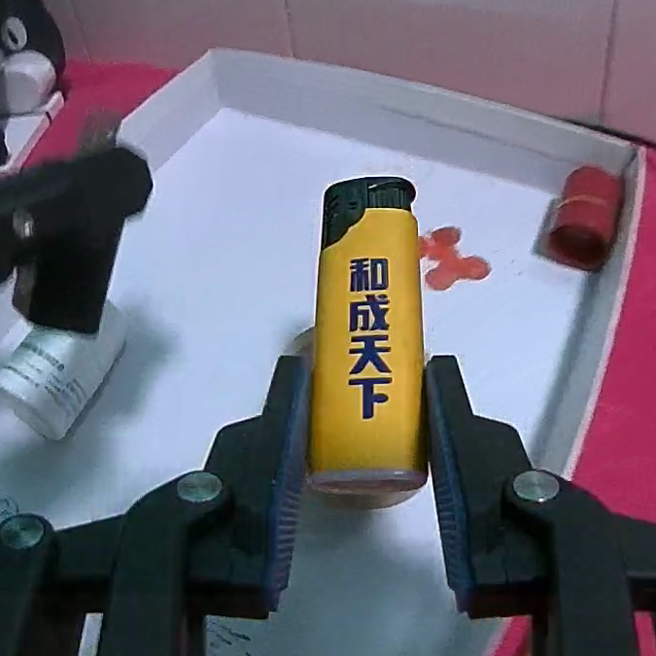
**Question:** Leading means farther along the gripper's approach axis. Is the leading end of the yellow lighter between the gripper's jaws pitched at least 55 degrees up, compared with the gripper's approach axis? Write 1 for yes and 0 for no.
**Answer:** 0

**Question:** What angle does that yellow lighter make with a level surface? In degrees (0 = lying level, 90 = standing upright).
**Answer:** 3 degrees

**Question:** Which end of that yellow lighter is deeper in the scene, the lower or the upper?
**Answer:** upper

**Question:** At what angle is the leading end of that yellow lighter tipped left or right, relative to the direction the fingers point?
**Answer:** 0 degrees

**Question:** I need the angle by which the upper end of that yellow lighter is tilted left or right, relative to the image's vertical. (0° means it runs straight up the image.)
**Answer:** 0 degrees

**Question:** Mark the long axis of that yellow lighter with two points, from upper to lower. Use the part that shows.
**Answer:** (367, 177) and (369, 506)

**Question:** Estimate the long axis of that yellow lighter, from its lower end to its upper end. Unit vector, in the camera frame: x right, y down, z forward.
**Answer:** [0.04, -0.85, 0.52]

